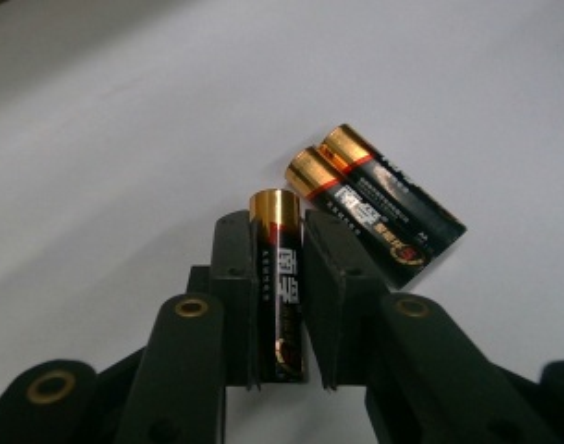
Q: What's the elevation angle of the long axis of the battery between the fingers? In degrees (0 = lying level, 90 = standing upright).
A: 3 degrees
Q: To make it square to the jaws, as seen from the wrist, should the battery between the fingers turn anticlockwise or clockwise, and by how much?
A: turn it 1 degree clockwise
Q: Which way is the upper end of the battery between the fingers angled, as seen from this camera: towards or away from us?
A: away
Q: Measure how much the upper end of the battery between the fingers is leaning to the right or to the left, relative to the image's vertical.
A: 3 degrees left
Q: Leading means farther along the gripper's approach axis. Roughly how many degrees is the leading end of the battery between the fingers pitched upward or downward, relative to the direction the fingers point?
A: 49 degrees up
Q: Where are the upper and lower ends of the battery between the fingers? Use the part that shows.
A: x=274, y=189 and x=282, y=382
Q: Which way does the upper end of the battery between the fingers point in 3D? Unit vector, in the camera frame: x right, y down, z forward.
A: (-0.05, -0.93, 0.38)
